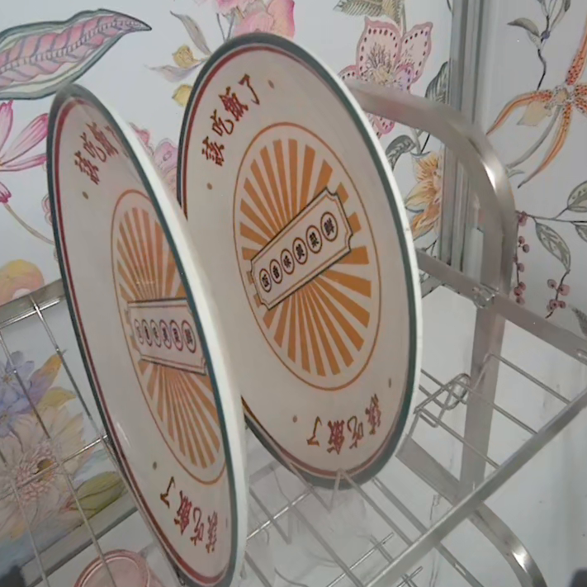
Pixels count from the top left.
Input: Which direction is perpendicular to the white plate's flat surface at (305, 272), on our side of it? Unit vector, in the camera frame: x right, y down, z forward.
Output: (-0.82, 0.23, -0.52)
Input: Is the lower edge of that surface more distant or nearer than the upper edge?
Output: More distant.
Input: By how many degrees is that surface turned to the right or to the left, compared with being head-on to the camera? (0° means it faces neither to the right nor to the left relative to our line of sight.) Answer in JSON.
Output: {"direction": "left", "degrees": 56}
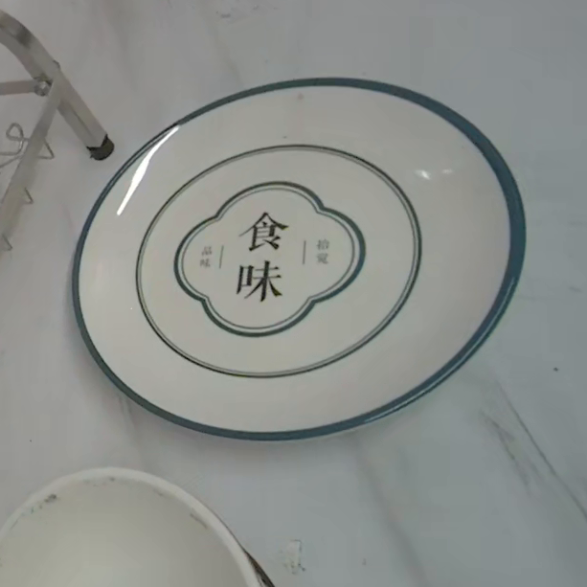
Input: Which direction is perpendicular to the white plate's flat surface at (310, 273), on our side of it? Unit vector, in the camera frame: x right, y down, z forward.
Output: (-0.16, -0.45, -0.88)
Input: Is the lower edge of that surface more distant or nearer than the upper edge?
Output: Nearer.
